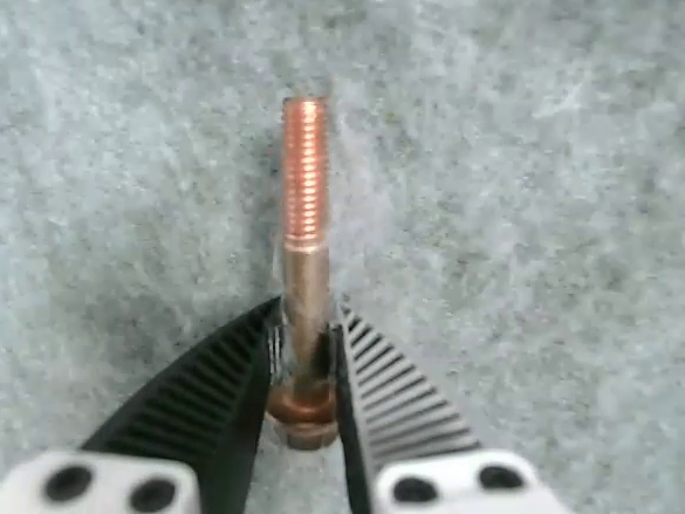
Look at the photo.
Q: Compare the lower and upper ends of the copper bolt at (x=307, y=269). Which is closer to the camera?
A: The upper end.
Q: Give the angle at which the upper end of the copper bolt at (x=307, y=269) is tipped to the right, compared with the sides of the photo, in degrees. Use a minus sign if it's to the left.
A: 0
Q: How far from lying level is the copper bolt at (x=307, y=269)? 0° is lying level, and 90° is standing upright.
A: 13 degrees.
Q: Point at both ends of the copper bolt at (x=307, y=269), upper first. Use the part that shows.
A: (x=307, y=97) and (x=306, y=449)
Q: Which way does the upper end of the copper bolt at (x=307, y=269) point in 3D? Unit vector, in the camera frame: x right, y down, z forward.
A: x=0.02, y=-0.97, z=-0.24
